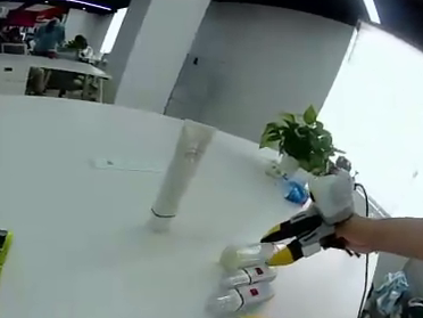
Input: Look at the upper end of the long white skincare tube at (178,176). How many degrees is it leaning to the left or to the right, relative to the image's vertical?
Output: right by 24 degrees
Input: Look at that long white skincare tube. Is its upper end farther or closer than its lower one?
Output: closer
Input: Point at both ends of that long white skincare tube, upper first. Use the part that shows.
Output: (202,122) and (154,231)
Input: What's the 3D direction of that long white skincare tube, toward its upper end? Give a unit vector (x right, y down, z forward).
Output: [0.42, -0.86, -0.29]
